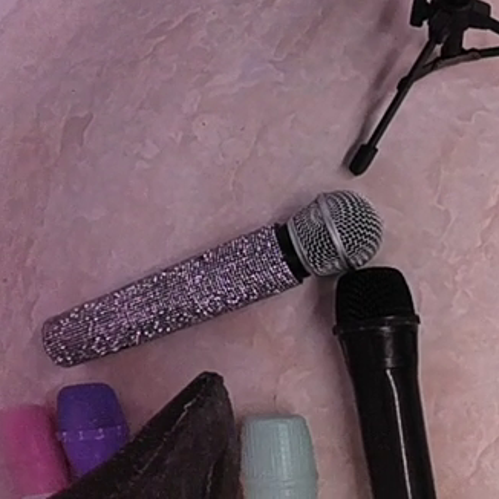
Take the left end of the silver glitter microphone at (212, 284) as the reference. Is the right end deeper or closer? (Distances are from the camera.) Closer
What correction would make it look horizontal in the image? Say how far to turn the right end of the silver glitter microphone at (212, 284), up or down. Turn it down by 22°
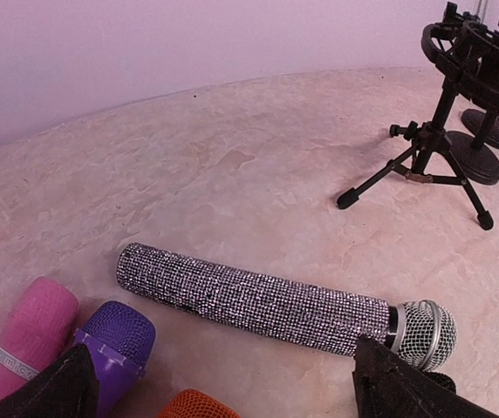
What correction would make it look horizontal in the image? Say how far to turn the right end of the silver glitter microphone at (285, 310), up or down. Turn it up by 12°
